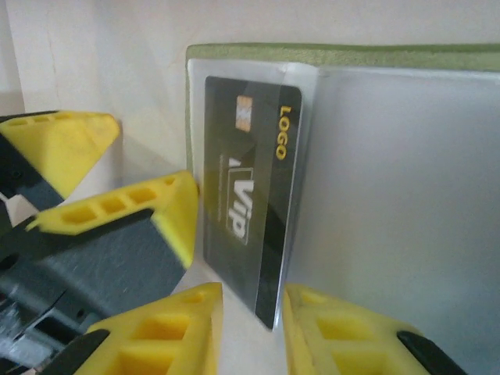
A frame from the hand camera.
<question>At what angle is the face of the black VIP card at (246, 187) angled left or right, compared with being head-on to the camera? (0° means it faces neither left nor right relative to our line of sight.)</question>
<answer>left by 49 degrees</answer>
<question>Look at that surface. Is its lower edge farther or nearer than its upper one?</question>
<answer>farther</answer>
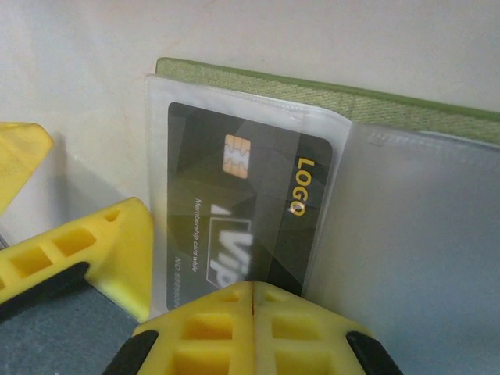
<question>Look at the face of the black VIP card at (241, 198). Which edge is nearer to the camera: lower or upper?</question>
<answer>upper</answer>
